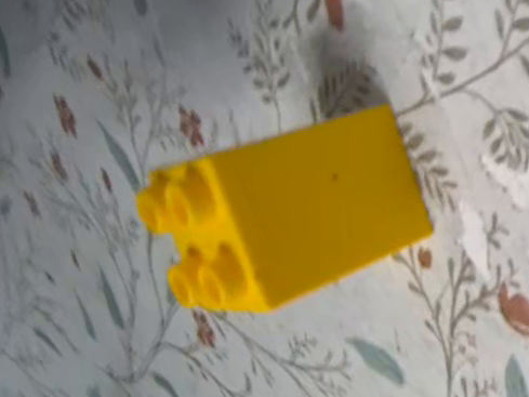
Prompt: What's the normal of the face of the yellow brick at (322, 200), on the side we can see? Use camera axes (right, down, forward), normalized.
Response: (0.37, -0.03, -0.93)

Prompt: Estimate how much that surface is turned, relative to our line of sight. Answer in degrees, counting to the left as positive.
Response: -25

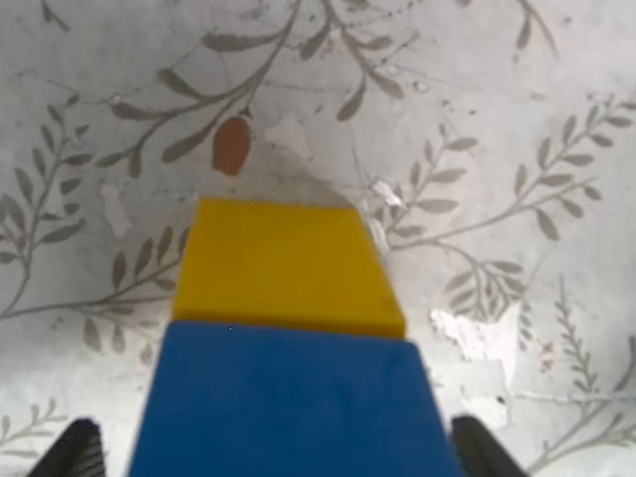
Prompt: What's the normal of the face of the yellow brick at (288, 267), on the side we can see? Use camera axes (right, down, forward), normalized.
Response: (0.11, -0.91, -0.40)

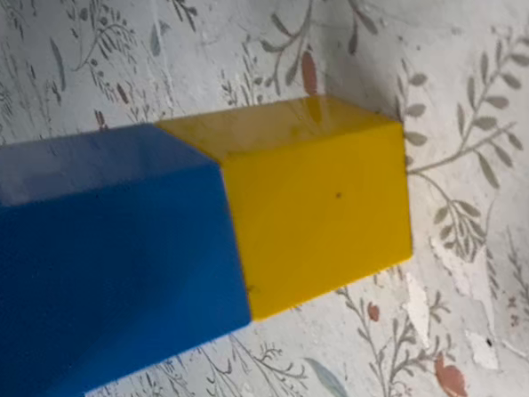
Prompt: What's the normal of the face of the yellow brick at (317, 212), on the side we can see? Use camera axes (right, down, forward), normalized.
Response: (0.39, 0.26, -0.88)

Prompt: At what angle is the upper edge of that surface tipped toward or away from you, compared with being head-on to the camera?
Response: 18 degrees toward me.

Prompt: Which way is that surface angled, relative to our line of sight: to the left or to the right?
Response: To the right.

